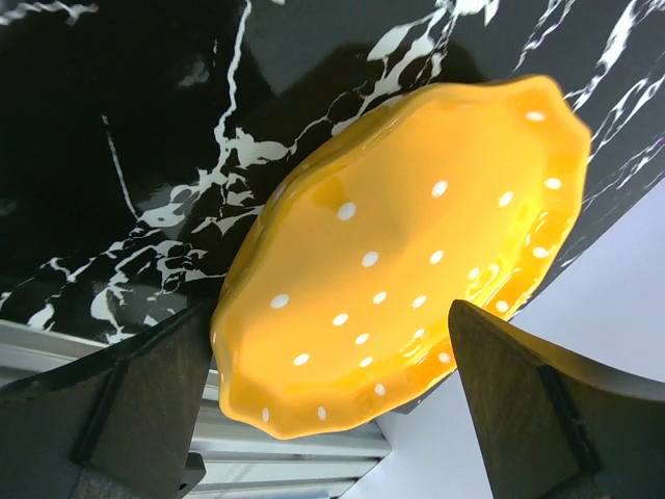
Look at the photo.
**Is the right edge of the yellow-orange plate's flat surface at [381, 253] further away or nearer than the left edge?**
further away

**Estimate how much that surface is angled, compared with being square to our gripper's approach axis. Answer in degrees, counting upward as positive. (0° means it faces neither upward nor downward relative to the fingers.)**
7

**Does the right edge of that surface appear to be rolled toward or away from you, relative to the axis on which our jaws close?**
away from me

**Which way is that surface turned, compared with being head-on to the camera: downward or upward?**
downward

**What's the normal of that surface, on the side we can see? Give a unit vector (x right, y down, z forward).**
[0.49, 0.58, -0.65]

